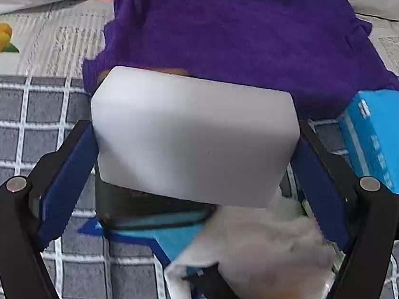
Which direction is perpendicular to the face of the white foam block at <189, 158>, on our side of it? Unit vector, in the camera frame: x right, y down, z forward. x=-0.10, y=0.52, z=-0.85
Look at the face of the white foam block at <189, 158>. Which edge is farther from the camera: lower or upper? Lower
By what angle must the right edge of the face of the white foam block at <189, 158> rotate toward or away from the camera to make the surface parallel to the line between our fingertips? Turn it 8 degrees away from the camera
